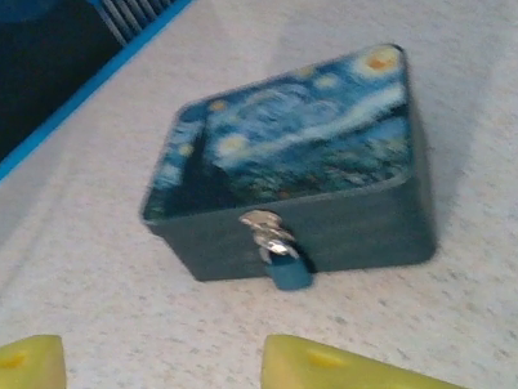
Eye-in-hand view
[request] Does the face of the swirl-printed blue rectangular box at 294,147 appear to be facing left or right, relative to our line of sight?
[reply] Left
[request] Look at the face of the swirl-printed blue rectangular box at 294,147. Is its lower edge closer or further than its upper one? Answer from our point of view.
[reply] Closer
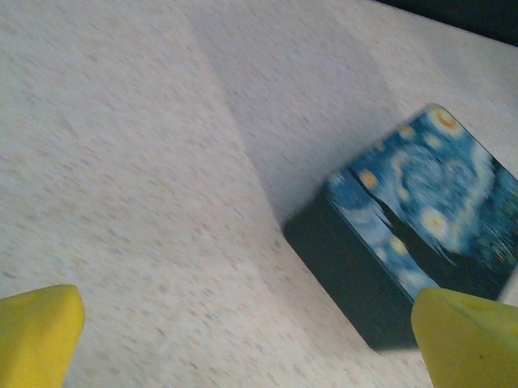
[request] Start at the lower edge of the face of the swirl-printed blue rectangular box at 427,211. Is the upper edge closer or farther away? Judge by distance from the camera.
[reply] Farther away
